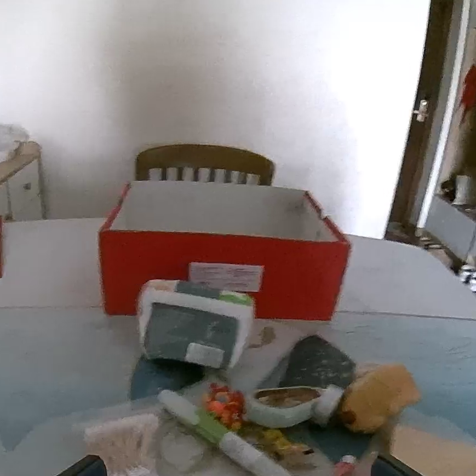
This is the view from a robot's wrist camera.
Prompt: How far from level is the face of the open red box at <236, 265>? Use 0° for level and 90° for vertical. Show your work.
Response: Normal (right, down, forward): (0.08, 0.45, -0.89)
Up: (0.10, -0.92, -0.38)
Result: 86°

